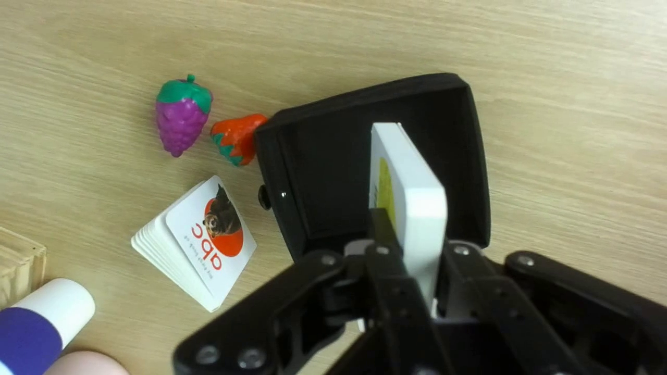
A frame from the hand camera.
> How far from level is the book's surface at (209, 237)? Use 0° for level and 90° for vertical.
89°
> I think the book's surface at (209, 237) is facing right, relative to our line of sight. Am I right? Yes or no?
yes
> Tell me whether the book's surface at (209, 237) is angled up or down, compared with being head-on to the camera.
up
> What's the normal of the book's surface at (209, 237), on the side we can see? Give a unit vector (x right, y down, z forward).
[0.91, -0.33, -0.27]
